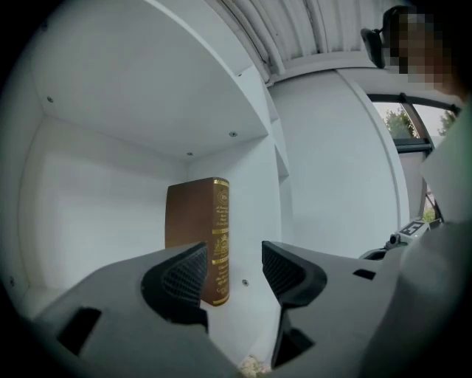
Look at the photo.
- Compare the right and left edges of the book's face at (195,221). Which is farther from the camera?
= left
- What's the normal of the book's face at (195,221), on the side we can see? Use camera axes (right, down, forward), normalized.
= x=-0.49, y=-0.15, z=-0.86
